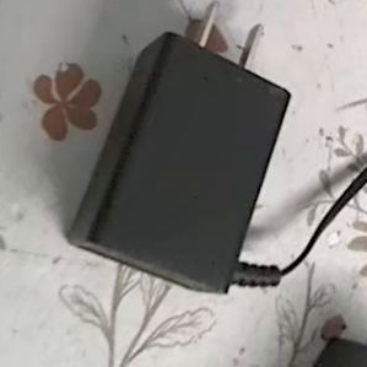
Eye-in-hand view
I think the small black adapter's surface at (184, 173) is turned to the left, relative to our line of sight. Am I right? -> No.
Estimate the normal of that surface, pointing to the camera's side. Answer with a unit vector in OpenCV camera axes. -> x=0.33, y=-0.06, z=-0.94
